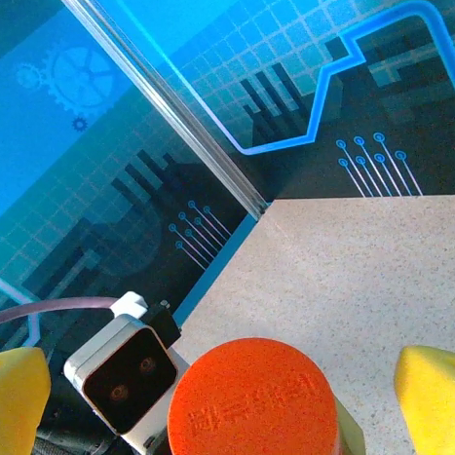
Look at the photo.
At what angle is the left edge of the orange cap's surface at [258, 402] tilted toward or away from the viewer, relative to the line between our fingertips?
10° away from the viewer

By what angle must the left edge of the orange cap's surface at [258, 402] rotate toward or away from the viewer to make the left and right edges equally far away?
Turn it 7° toward the viewer

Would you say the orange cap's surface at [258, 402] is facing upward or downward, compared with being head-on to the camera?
Upward

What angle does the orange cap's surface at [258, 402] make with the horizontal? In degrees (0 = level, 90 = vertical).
29°

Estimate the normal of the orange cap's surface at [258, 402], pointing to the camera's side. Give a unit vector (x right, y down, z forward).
(-0.17, -0.79, -0.59)

